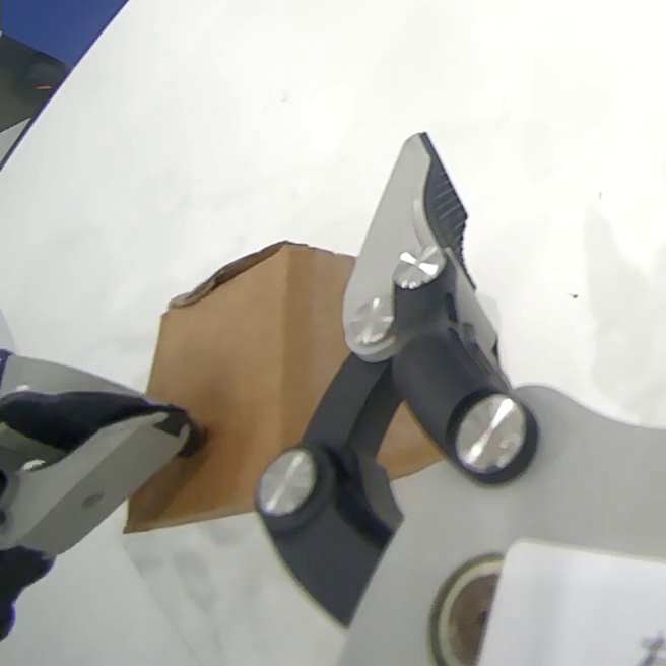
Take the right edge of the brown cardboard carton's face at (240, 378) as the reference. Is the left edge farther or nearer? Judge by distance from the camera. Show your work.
Normal (right, down, forward): x=-0.80, y=-0.19, z=-0.57
Result: Farther.
